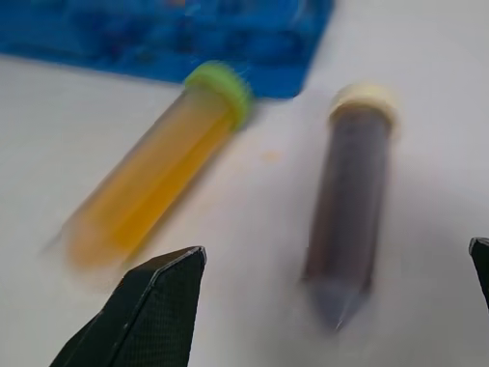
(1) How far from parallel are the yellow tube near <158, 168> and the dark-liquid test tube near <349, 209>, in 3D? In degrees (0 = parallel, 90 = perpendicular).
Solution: 17°
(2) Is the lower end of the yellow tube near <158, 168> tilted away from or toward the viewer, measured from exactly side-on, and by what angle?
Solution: toward by 20°
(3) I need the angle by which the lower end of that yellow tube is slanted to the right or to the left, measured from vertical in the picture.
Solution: left by 39°
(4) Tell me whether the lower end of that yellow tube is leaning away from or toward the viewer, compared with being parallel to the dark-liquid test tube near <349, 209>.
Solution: away
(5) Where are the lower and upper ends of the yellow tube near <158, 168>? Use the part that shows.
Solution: <77, 267> and <235, 75>
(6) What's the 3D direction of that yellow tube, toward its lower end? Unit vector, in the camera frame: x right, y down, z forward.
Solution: (-0.52, 0.75, -0.41)
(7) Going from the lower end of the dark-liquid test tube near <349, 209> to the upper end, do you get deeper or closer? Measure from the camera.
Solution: deeper
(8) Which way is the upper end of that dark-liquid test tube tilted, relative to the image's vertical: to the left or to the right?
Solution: right
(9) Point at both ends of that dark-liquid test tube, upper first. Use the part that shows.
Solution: <369, 84> and <330, 329>
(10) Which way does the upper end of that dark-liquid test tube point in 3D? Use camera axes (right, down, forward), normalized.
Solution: (0.27, -0.79, 0.55)
